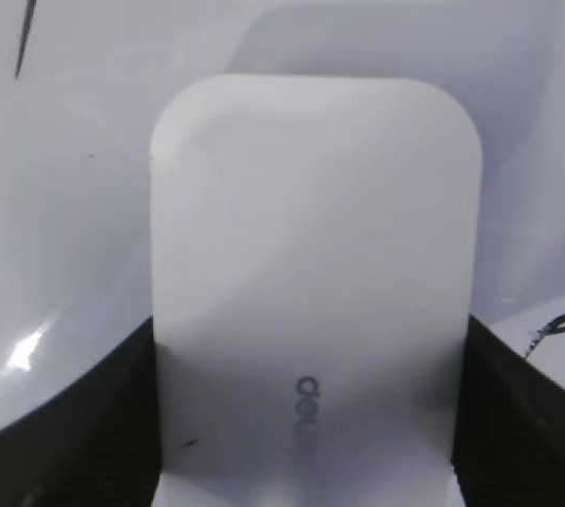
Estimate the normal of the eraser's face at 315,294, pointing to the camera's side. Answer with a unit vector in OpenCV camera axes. (-0.04, 0.24, -0.97)
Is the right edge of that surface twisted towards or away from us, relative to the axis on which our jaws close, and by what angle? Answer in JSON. {"direction": "towards", "degrees": 1}
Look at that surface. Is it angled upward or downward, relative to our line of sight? Down
